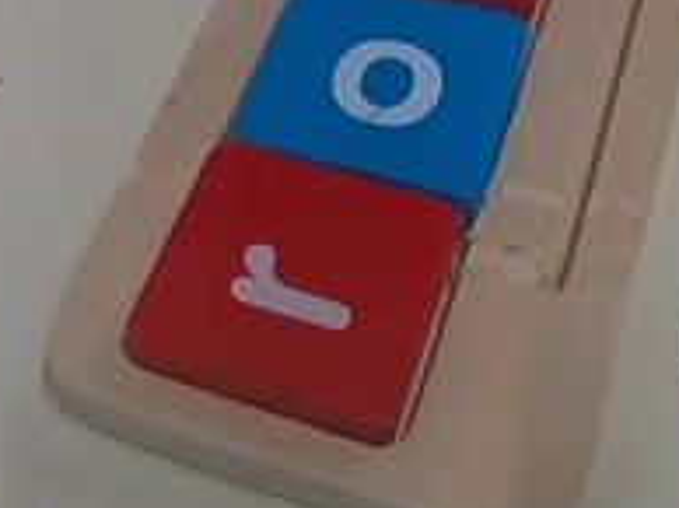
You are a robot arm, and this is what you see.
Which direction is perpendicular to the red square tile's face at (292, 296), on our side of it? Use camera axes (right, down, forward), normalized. (0.08, -0.55, -0.83)
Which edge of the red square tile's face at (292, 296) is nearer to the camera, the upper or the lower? The lower edge
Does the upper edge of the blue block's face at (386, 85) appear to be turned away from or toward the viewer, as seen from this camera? Away from the viewer
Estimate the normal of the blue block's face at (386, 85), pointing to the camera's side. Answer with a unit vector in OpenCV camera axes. (0.08, -0.60, -0.80)
